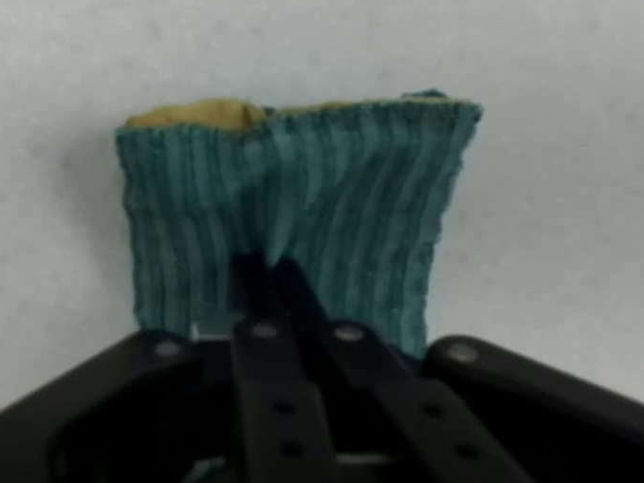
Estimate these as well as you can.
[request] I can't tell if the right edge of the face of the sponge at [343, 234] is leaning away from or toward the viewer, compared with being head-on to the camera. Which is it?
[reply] Away from the viewer
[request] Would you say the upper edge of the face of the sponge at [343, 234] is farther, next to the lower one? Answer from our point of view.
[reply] No
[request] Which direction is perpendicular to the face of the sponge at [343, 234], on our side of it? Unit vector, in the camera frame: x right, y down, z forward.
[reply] x=0.17, y=0.43, z=-0.89
